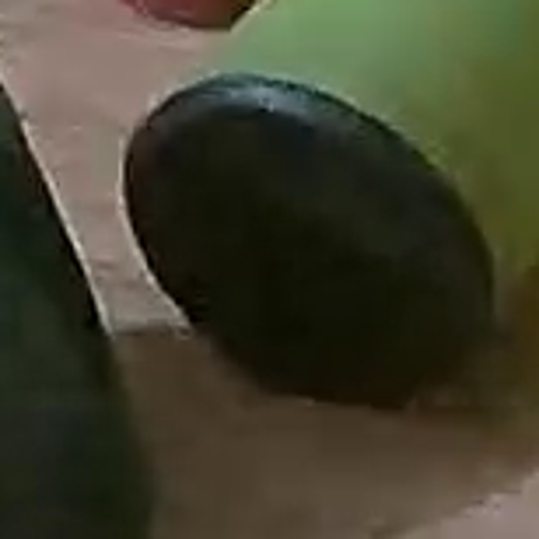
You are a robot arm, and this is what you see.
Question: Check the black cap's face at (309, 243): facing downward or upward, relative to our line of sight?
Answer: down

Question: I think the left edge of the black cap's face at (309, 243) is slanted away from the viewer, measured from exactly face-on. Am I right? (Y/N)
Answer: Y

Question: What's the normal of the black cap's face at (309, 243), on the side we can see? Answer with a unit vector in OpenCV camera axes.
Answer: (-0.42, 0.59, -0.68)

